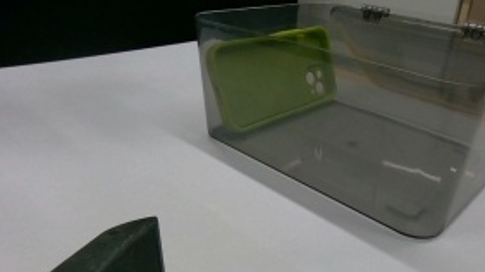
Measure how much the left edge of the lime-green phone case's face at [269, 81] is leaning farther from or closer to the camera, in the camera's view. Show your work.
Normal (right, down, forward): x=-0.75, y=0.30, z=-0.59
Result: Farther by 47 degrees
